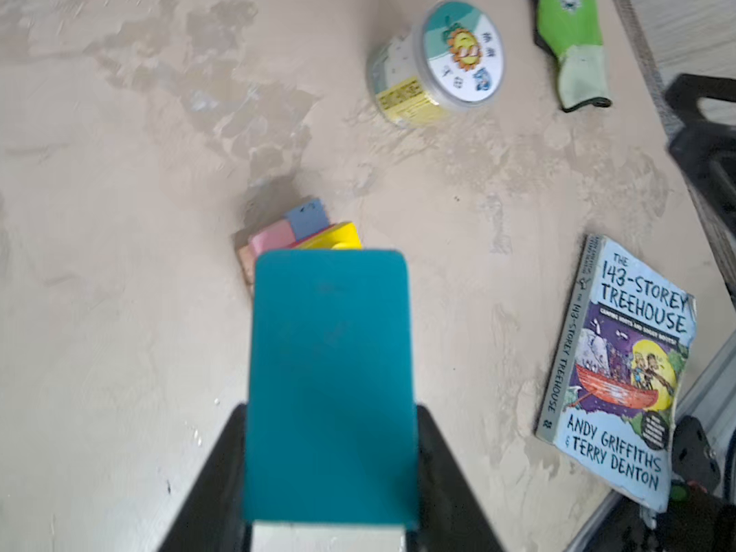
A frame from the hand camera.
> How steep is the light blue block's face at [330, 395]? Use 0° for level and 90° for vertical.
28°.
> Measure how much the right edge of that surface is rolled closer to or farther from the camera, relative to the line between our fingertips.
Closer by 1°.
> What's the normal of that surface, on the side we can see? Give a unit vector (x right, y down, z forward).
[0.06, -0.14, -0.99]
